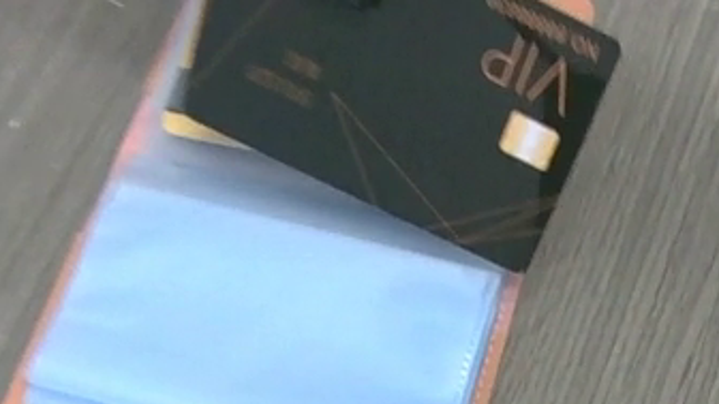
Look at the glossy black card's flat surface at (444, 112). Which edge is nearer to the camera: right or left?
right
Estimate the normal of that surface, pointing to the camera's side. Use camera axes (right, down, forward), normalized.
x=-0.29, y=0.04, z=-0.96
